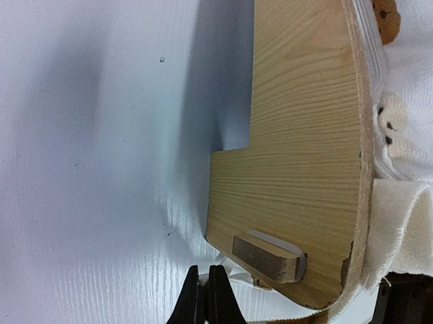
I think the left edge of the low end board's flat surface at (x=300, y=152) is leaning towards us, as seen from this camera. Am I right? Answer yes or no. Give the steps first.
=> Normal (right, down, forward): x=-0.90, y=-0.12, z=-0.42
Result: No
